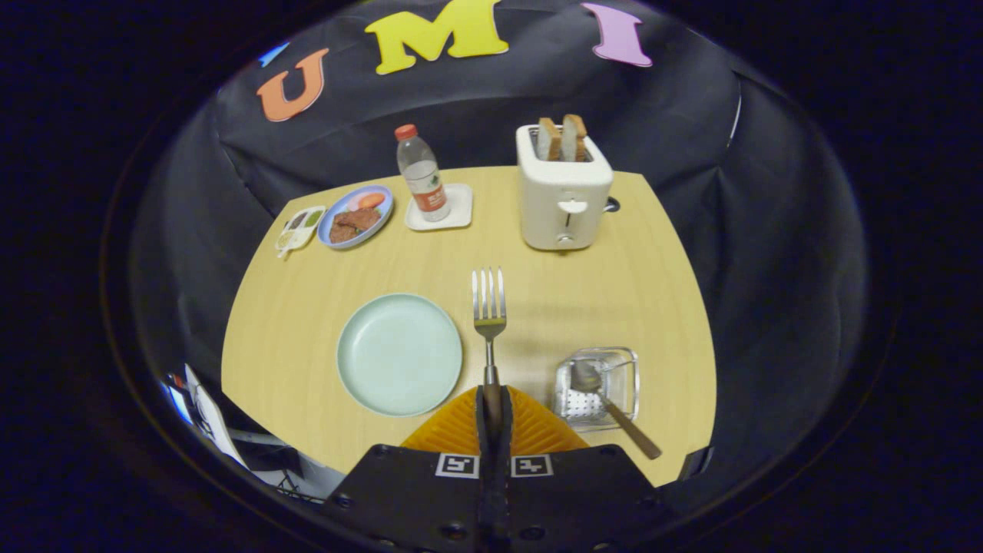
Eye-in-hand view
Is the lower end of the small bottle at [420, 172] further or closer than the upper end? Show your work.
Ends: lower [439, 220]; upper [403, 125]
Axis, upper to lower (right, down, forward): x=0.11, y=0.54, z=0.83
Result: further

